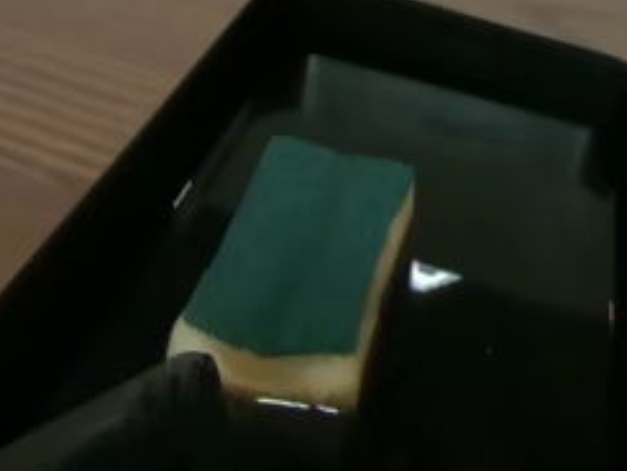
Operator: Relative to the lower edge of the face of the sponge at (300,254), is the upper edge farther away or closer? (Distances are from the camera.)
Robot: farther away
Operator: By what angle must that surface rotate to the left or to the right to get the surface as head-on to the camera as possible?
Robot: turn it left by 6 deg
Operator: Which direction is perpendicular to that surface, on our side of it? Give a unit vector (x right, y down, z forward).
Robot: [0.09, -0.70, -0.71]
